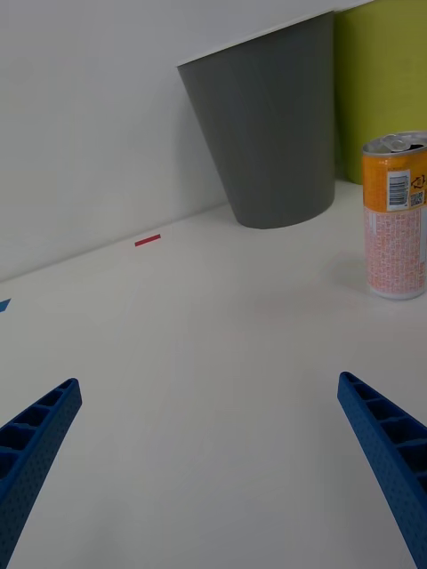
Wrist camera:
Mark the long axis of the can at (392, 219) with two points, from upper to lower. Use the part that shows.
(390, 134) and (393, 299)
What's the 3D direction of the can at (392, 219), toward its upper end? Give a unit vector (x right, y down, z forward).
x=-0.27, y=-0.82, z=-0.50
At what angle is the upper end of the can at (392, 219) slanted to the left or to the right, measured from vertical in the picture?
1 degree to the left
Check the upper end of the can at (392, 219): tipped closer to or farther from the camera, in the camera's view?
closer to the camera
